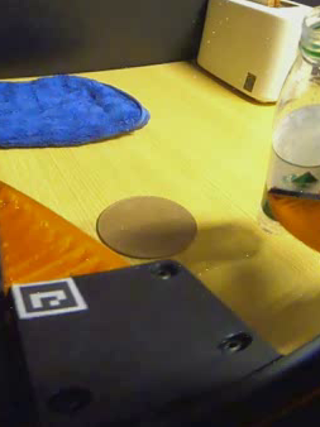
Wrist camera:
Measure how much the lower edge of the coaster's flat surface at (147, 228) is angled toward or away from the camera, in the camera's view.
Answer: toward by 46°
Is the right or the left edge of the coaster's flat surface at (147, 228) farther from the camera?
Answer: right
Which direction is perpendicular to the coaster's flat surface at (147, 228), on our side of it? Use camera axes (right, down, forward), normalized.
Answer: (0.27, -0.72, -0.64)
